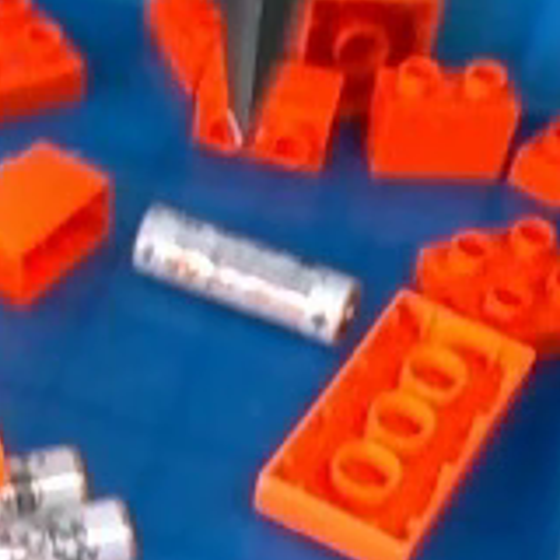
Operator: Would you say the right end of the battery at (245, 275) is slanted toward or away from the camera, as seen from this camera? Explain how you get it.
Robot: Ends: right (353, 317); left (136, 233)
Axis, left to right (right, down, forward): x=0.92, y=0.35, z=-0.17
Result: toward the camera
